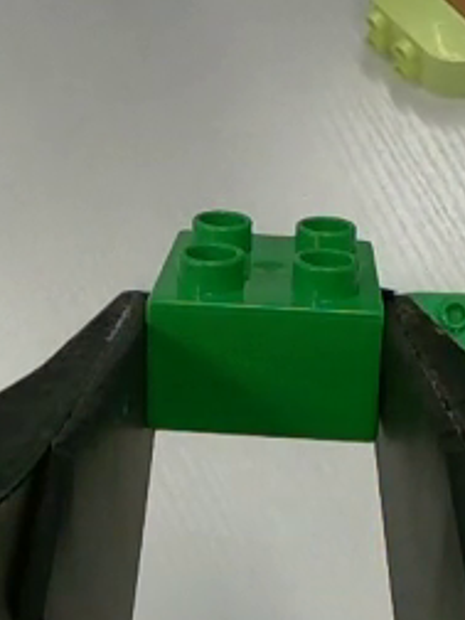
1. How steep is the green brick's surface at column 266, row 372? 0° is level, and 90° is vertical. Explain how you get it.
Normal (right, down, forward): x=-0.09, y=0.41, z=-0.91
Up: x=-0.14, y=-0.21, z=-0.97
Result: 36°
